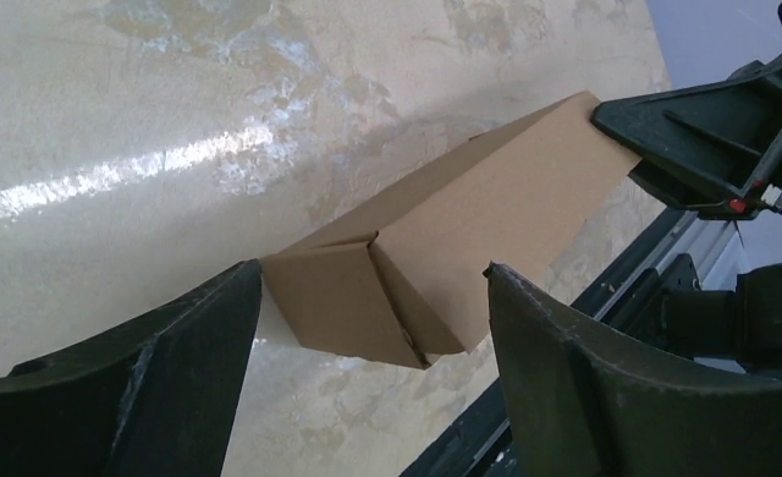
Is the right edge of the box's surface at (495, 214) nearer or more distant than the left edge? more distant
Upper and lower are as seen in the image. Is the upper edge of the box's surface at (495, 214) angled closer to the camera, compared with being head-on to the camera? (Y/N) N
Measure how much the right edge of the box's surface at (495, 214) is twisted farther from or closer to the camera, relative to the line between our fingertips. 25° farther
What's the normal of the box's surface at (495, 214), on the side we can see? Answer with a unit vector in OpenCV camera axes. (0.42, -0.42, -0.81)
